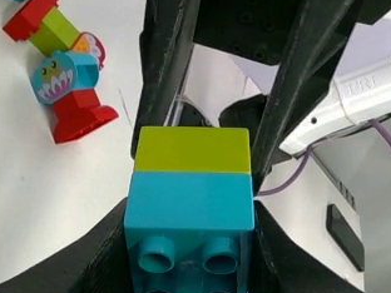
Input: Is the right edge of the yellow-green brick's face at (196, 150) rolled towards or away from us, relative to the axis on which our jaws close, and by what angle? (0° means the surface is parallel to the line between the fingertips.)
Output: 1 degree away from us.
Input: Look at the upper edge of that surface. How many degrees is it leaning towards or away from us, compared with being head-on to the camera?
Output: 48 degrees away from us.
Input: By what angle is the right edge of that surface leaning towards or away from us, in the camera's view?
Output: 1 degree towards us.
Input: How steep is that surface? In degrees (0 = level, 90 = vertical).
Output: 54 degrees.
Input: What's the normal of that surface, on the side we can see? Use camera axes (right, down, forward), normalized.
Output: (-0.01, -0.75, -0.67)
